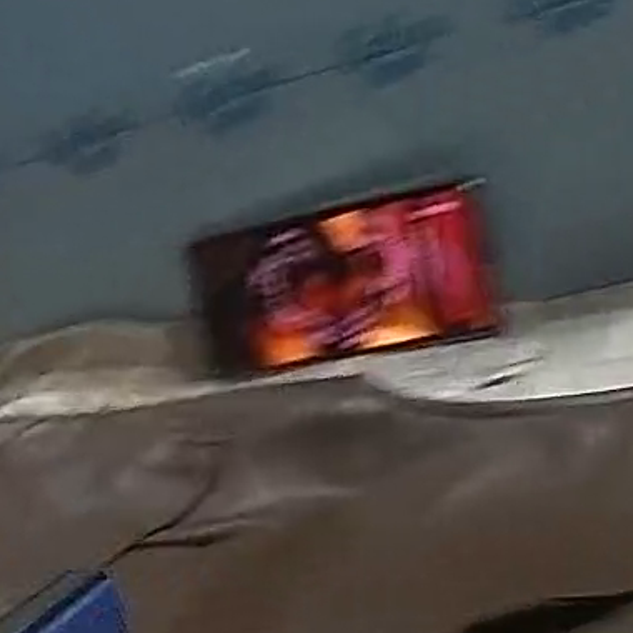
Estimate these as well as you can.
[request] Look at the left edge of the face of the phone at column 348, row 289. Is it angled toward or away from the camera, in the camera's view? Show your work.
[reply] Normal (right, down, forward): x=-0.44, y=0.08, z=-0.89
Result: Away.
